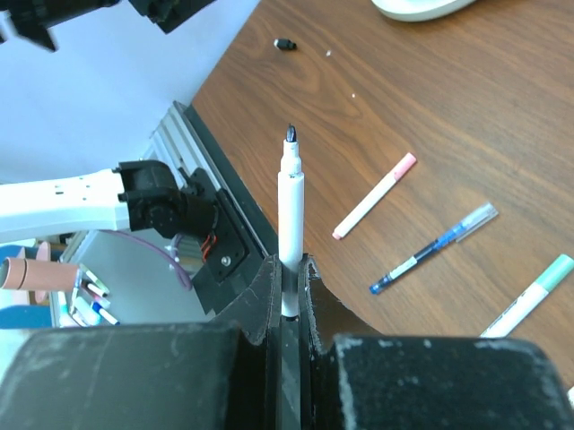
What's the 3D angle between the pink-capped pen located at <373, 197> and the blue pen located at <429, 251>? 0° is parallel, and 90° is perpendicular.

9°

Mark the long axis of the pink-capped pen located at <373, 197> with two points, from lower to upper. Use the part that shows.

<334, 237> and <413, 155>

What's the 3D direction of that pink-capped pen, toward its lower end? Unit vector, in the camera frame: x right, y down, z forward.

x=-0.63, y=0.72, z=0.31

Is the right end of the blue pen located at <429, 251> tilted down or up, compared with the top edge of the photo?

Up

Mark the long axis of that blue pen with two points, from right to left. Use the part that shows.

<494, 207> and <370, 290>

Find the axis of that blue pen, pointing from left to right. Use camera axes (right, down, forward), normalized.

x=0.71, y=-0.60, z=-0.37

